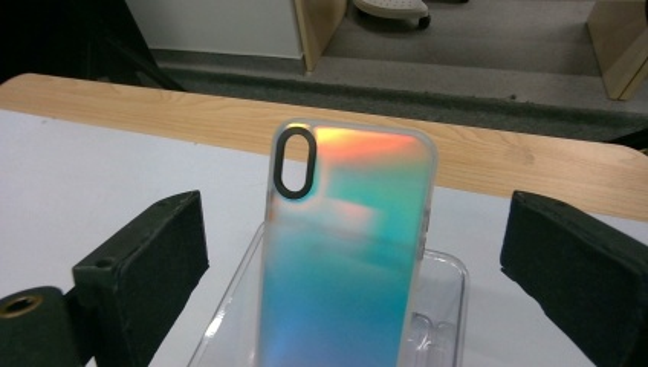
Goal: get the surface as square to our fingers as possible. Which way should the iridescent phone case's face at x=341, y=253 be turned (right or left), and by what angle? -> Turn it 16 degrees right.
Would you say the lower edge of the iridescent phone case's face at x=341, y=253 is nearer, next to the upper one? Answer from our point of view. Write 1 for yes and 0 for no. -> 0
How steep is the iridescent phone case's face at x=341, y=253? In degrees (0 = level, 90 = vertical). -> 45 degrees.
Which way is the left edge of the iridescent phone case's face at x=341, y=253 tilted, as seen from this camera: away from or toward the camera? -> Away from the camera.
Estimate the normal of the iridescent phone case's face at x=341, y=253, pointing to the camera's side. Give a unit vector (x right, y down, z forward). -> [-0.27, 0.10, -0.96]
